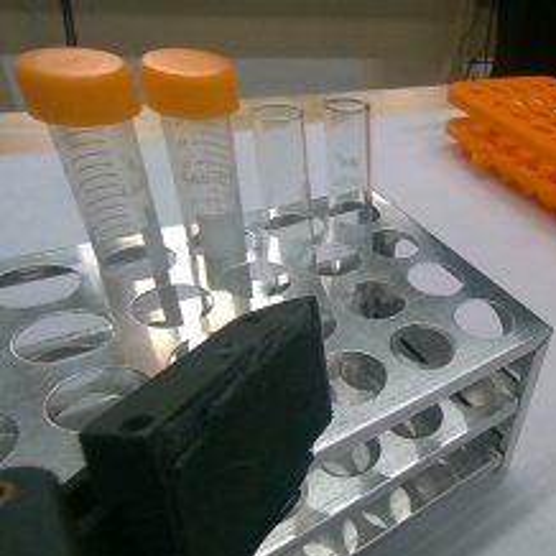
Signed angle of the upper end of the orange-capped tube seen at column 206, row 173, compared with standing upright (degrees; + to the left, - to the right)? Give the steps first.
Ends: upper column 181, row 48; lower column 227, row 285
Axis, lower to upper (right, down, forward): x=-0.08, y=-0.77, z=-0.63
Up: x=-0.04, y=-0.79, z=-0.61
Result: 3
